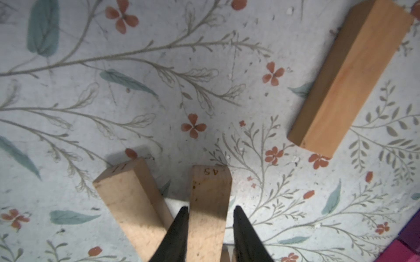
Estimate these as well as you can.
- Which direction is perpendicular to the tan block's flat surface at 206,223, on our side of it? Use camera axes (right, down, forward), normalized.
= x=0.01, y=0.31, z=-0.95
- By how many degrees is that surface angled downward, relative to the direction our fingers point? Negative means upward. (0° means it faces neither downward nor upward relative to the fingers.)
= -9
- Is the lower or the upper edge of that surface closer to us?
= Upper.
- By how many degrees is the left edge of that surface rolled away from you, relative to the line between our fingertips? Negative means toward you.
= -1
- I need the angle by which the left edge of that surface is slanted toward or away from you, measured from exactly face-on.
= 0°.
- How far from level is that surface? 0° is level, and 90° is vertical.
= 4°.
